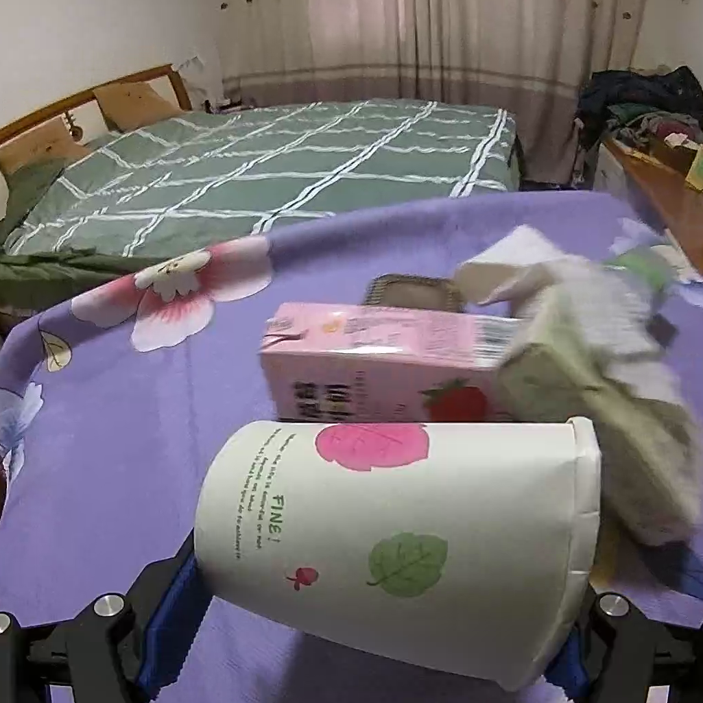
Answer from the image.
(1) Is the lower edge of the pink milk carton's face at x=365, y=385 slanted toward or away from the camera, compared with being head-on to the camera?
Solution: Away from the camera
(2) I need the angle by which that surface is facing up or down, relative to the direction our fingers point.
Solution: 32° down
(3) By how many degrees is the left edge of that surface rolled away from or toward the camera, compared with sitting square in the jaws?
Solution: 14° away from the camera
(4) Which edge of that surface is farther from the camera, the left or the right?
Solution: The left edge
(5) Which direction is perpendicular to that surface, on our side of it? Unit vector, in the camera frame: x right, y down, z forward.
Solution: x=-0.24, y=0.61, z=-0.75
